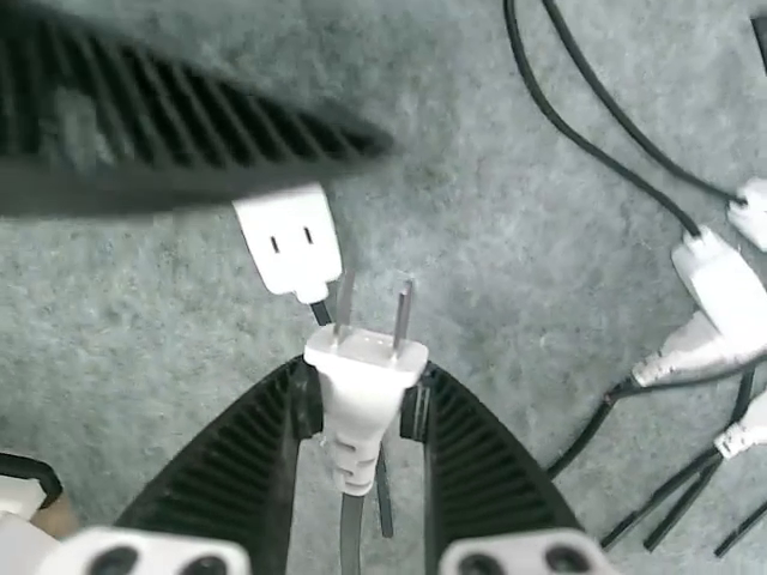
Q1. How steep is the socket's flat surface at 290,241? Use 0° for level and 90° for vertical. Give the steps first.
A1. Normal (right, down, forward): [0.18, 0.37, -0.91]
Up: [0.10, 0.33, -0.94]
Result: 5°.

